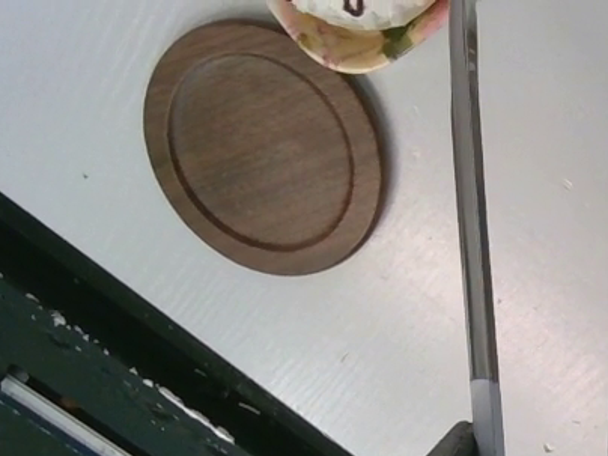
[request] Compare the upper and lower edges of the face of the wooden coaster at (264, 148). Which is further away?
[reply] Lower
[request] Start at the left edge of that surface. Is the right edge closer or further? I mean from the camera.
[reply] Closer
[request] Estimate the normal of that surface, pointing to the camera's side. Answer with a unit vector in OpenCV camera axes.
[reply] x=-0.43, y=0.29, z=-0.86
